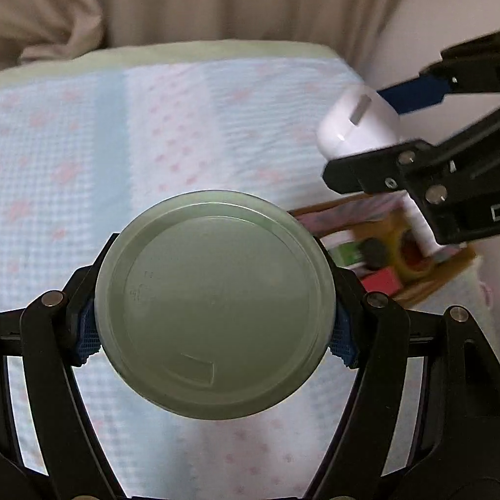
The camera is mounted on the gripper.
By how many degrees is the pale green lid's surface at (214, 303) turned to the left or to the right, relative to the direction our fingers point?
0°.

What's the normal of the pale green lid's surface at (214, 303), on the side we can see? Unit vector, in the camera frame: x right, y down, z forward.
x=0.13, y=-0.16, z=-0.98

